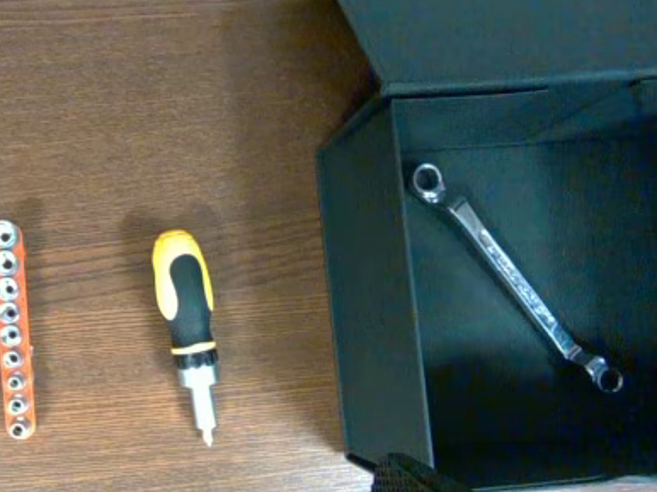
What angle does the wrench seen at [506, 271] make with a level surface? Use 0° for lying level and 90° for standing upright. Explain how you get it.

Ends: upper [420, 165]; lower [607, 395]
Axis, lower to upper (right, down, forward): (-0.60, -0.79, -0.12)
Up: (0.37, -0.16, -0.92)
Result: 1 degree.

